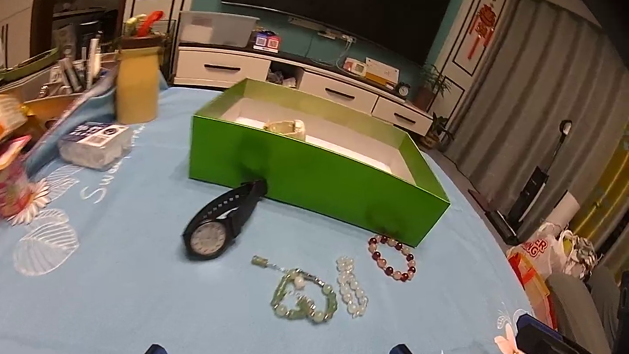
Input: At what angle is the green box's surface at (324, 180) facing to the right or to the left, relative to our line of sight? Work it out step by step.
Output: Normal (right, down, forward): (-0.05, 0.51, -0.86)
Result: To the left by 1°
